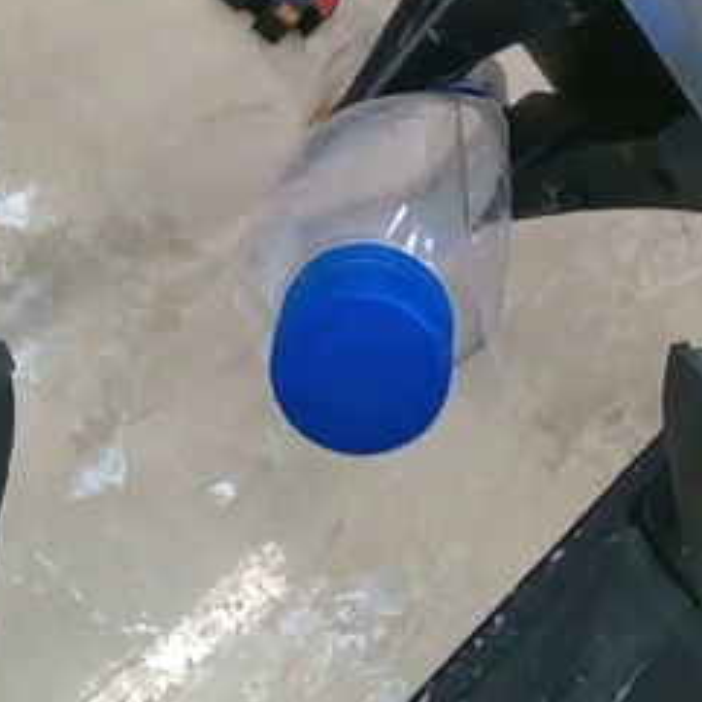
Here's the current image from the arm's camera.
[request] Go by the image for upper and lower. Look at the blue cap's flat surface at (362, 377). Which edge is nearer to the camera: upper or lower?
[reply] upper
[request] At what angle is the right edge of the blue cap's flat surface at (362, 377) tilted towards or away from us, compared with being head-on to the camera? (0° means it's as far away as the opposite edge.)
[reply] 0°
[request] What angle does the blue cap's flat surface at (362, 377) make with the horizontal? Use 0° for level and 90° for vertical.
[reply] 45°
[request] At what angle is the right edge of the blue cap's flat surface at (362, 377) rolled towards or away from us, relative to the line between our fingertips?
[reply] away by 1°
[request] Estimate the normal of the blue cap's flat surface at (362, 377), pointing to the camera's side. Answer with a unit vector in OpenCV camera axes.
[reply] (0.00, 0.34, -0.94)
